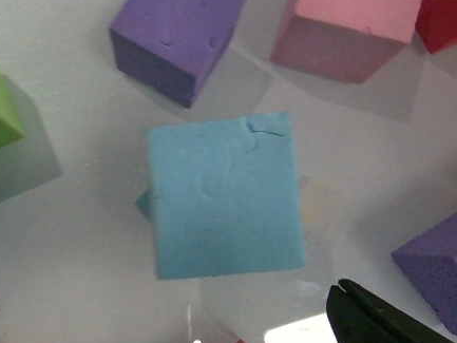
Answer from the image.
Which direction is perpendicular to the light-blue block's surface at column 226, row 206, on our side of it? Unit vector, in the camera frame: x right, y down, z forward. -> x=0.16, y=-0.22, z=-0.96
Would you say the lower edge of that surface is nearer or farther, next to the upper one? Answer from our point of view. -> nearer
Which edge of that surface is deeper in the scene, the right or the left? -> the right edge
